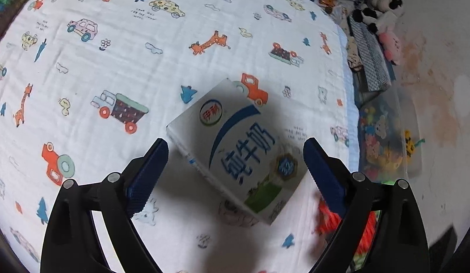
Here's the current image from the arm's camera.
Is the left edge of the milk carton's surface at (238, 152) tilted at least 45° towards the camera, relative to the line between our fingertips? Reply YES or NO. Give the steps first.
Normal (right, down, forward): [0.37, -0.19, -0.91]
Line between the fingertips: [1.00, 0.00, 0.02]
Result: NO
